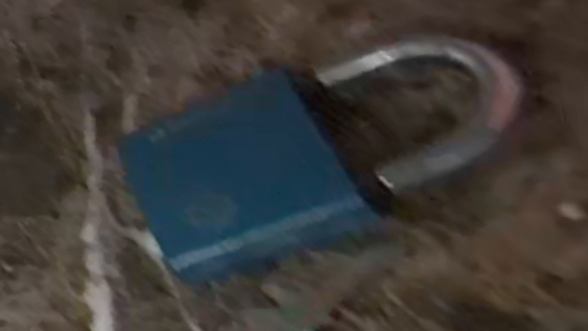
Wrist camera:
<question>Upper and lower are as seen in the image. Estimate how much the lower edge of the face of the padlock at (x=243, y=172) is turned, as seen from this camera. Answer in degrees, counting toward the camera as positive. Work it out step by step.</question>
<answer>Normal (right, down, forward): [-0.37, -0.42, -0.83]
Result: 27</answer>
